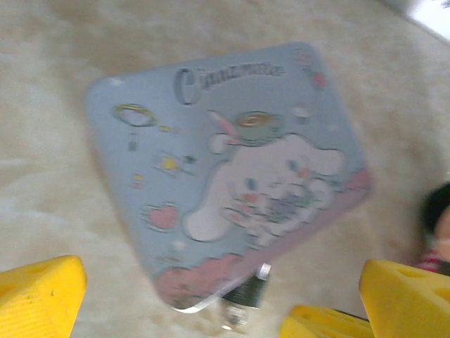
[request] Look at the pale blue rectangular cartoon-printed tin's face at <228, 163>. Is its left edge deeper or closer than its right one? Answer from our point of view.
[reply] closer
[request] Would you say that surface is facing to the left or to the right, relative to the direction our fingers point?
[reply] to the right
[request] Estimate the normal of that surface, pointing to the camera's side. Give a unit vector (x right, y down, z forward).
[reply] [0.40, -0.17, -0.90]
